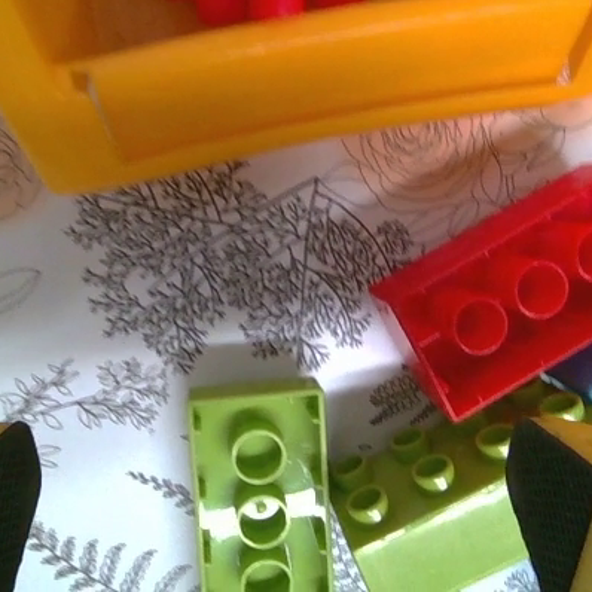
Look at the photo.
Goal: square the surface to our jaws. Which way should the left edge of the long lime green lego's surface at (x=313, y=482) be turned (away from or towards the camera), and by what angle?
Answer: Turn it away from the camera by 6 deg.
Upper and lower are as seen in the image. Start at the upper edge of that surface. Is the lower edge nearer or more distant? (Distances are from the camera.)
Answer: More distant.
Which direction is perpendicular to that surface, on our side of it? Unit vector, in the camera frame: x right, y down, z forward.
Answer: (0.16, 0.18, -0.97)
